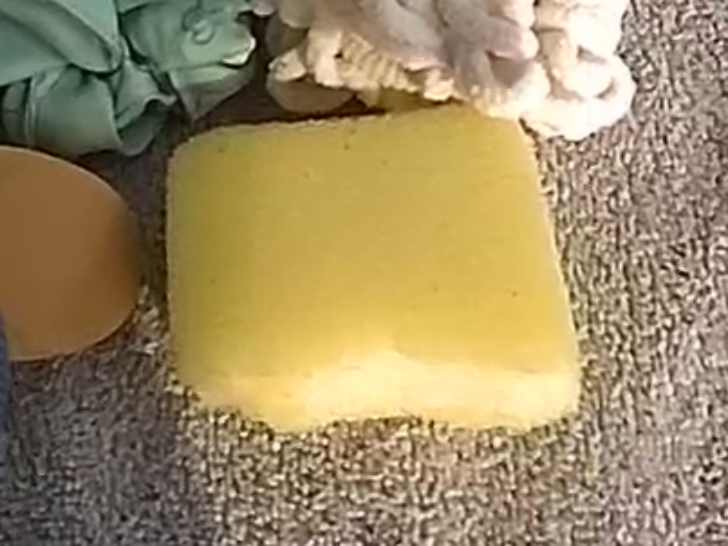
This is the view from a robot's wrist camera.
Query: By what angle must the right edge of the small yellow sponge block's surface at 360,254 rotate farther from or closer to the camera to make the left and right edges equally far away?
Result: turn it 5° farther from the camera
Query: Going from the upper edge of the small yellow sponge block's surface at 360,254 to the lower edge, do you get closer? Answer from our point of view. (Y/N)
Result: Y
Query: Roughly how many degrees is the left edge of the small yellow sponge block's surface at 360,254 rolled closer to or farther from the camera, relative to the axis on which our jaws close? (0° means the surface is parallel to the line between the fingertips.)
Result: 1° farther
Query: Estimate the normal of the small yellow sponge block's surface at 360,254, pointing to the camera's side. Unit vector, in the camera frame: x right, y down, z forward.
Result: [-0.08, -0.49, -0.87]
